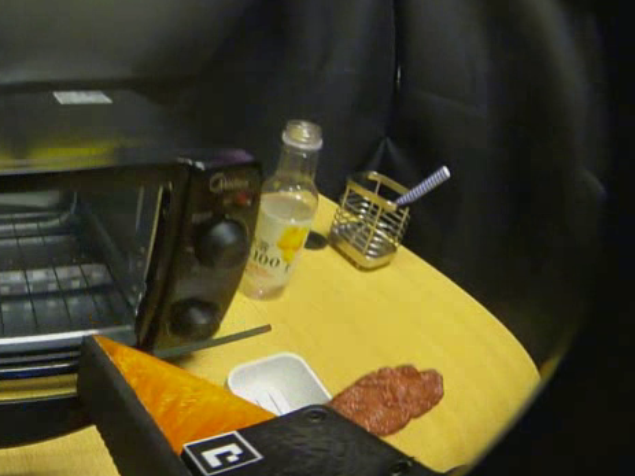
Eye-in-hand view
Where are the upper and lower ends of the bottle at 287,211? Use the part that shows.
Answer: 301,120 and 262,300
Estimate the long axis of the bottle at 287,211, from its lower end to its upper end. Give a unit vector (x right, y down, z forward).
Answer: x=0.22, y=-0.94, z=-0.25
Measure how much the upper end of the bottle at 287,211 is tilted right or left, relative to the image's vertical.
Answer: 12 deg right
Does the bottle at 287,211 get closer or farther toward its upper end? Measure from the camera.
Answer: Closer
